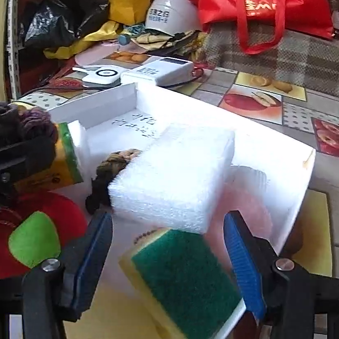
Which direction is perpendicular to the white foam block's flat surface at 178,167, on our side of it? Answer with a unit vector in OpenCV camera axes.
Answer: [0.06, -0.82, -0.57]
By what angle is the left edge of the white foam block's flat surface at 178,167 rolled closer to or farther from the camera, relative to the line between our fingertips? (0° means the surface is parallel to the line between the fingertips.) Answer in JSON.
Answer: {"direction": "closer", "degrees": 3}
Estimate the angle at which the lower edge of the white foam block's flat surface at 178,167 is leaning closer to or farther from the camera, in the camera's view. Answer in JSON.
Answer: {"direction": "closer", "degrees": 56}
